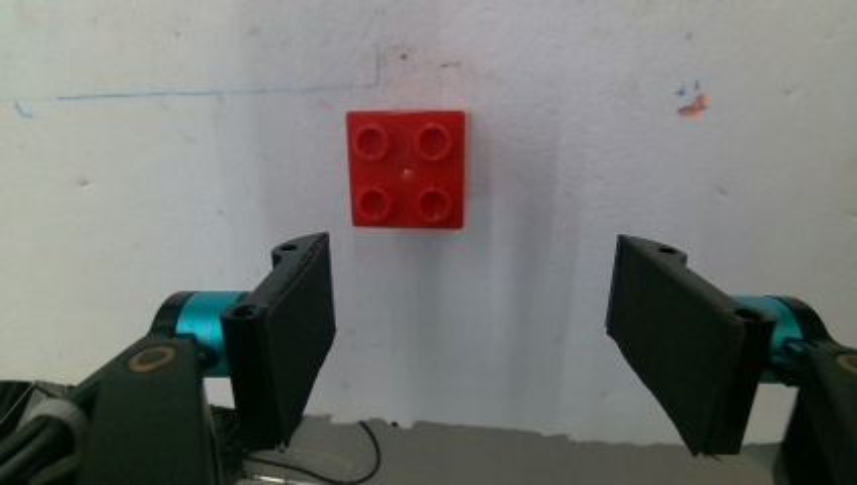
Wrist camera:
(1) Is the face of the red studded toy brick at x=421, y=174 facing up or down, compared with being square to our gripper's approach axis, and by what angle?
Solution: 1 degree down
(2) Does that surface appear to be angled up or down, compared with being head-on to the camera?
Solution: Down
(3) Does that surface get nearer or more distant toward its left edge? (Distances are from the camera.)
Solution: More distant
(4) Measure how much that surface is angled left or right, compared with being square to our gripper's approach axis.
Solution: 8 degrees left
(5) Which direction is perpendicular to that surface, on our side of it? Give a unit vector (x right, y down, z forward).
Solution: [-0.14, 0.31, -0.94]
